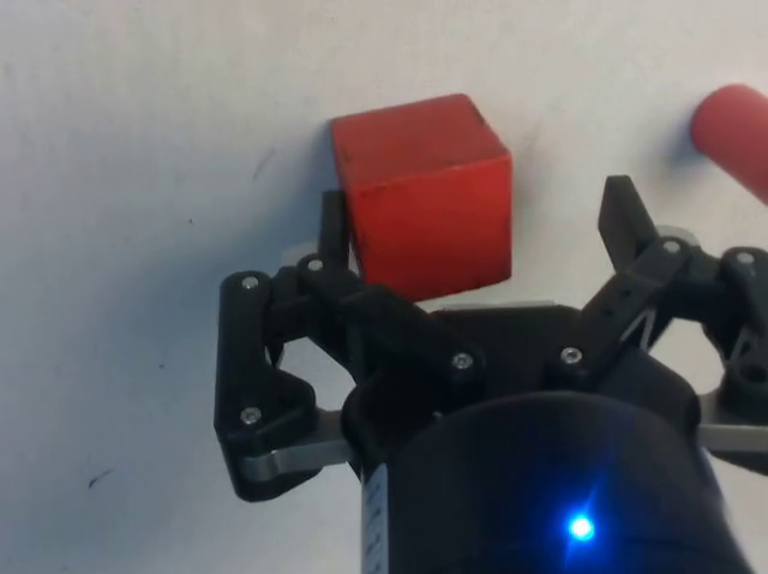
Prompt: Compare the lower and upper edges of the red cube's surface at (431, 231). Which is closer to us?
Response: Upper.

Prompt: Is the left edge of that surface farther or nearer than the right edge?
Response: Nearer.

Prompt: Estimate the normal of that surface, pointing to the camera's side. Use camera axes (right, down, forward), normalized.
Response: [0.16, 0.59, -0.79]

